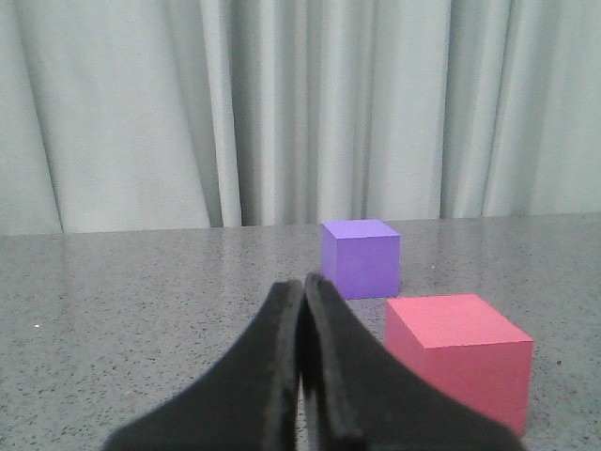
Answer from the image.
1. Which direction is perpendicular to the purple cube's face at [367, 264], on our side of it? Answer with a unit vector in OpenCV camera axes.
[0.18, 0.29, -0.94]
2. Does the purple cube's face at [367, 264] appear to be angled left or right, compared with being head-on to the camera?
Right
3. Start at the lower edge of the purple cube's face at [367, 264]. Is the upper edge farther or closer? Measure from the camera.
Closer
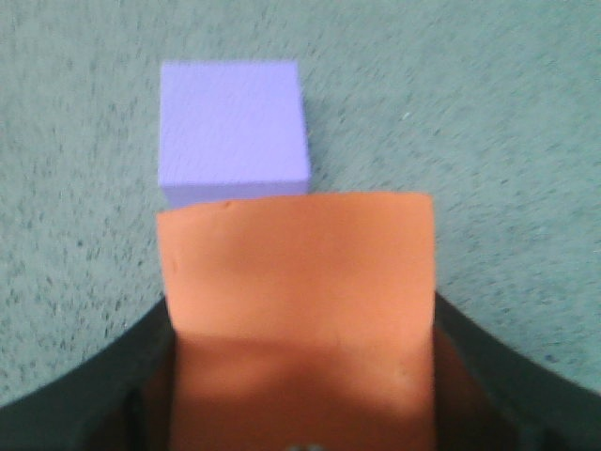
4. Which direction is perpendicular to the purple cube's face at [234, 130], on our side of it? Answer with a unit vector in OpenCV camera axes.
[0.04, -0.37, -0.93]
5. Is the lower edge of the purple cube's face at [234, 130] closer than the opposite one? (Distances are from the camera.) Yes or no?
Yes
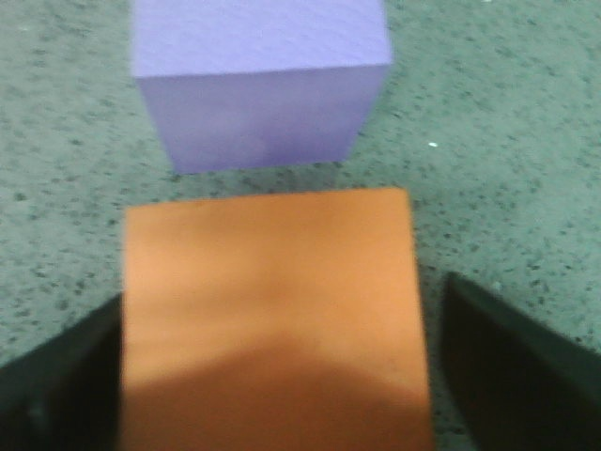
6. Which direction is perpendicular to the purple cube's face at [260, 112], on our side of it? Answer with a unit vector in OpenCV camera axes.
[0.12, 0.96, -0.24]
